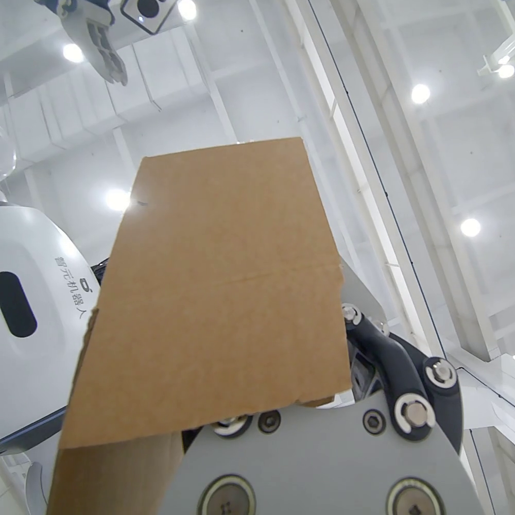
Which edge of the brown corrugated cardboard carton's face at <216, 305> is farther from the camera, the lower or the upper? the upper edge
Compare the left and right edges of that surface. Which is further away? the left edge
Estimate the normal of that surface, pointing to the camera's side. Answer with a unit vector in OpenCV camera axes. (-0.13, -0.52, -0.84)
